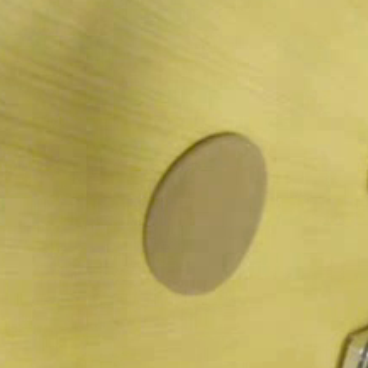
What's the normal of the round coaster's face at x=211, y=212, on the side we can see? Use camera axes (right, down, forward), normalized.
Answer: [0.66, 0.32, -0.68]
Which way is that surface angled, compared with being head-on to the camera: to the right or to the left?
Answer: right
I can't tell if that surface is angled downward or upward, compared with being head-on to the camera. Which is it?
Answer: down
